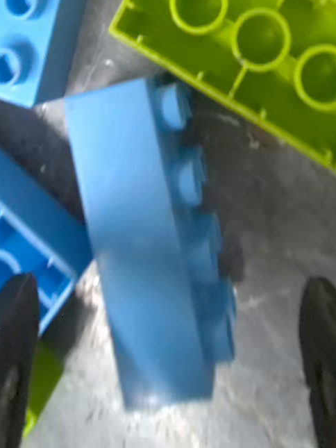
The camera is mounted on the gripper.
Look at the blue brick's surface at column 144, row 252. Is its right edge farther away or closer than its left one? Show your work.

Normal (right, down, forward): [-0.17, 0.33, -0.93]
Result: Closer.

